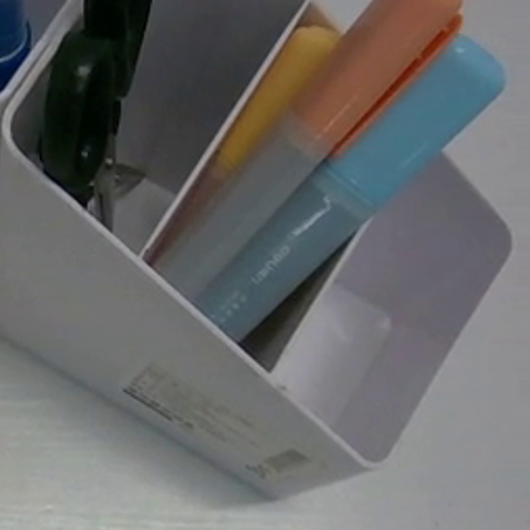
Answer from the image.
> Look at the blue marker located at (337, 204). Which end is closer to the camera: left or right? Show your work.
Ends: left (214, 322); right (492, 55)
Axis, right to left (right, down, forward): [-0.68, 0.70, 0.24]
Result: right
